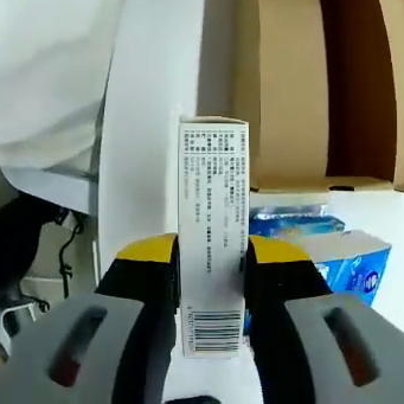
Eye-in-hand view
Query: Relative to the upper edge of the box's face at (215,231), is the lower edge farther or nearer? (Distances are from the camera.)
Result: Farther
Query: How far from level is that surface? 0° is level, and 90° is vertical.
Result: 10 degrees
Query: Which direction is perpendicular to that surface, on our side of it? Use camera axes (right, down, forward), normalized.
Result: [-0.01, 0.13, -0.99]
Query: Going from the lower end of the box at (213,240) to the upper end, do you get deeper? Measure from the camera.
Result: No
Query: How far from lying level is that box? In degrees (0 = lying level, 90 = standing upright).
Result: 5 degrees
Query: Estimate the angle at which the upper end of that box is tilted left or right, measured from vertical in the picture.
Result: 1 degree left
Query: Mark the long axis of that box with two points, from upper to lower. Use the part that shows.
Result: (211,118) and (214,358)
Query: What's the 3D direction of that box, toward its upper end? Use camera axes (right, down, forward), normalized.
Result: [-0.02, -0.99, -0.13]
